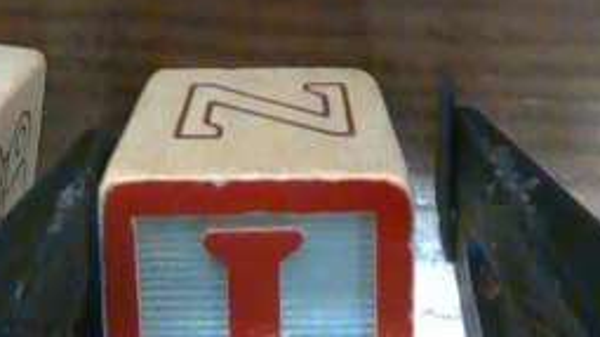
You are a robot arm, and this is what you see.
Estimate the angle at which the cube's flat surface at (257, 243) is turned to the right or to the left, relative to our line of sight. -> Right by 1°.
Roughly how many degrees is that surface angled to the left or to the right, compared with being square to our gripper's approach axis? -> Right by 1°.
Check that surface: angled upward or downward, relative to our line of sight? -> Down.
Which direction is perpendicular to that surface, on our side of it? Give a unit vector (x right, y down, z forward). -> x=0.06, y=0.42, z=-0.91
